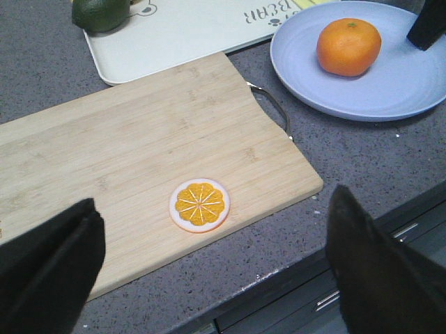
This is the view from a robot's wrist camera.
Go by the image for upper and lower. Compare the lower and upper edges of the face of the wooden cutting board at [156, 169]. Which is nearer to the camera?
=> Lower
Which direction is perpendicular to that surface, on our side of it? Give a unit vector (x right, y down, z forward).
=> [-0.05, -0.56, -0.82]
